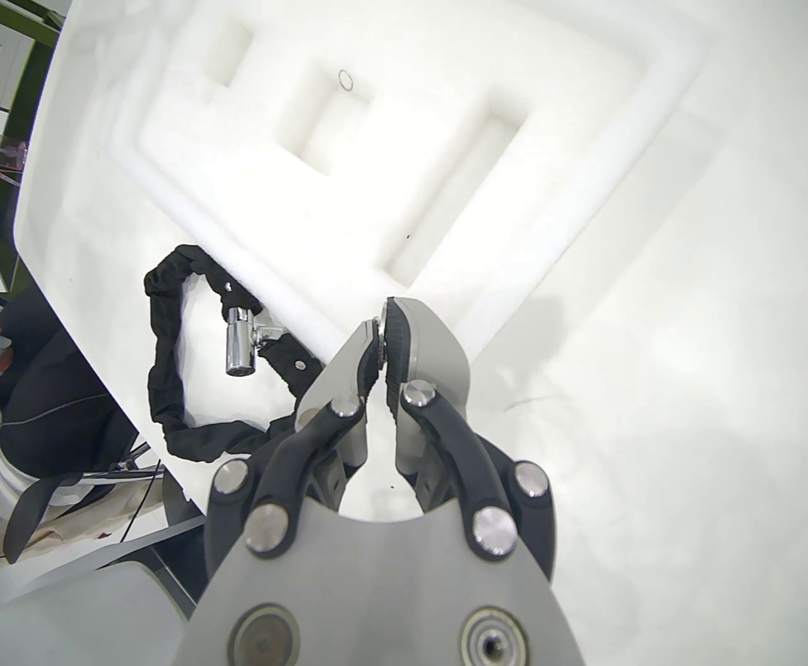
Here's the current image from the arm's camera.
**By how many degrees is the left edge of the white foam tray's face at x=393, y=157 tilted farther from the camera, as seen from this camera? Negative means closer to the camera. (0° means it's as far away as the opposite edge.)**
21

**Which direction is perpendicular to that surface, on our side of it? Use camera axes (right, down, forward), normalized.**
x=-0.30, y=0.15, z=-0.94

